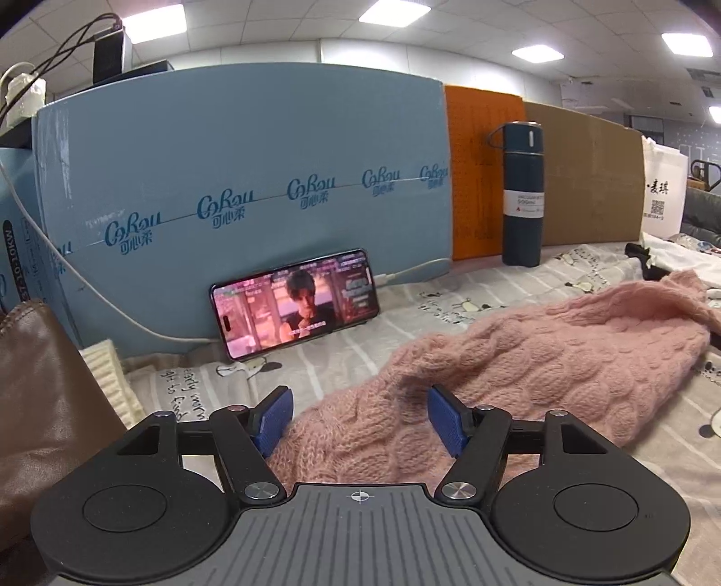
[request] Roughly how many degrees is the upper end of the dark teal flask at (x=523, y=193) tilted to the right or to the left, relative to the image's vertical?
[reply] 1 degree left
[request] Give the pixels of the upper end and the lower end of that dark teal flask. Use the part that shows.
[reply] (x=519, y=121) and (x=522, y=266)
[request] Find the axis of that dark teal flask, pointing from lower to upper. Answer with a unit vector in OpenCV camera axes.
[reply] (-0.10, -0.93, -0.35)
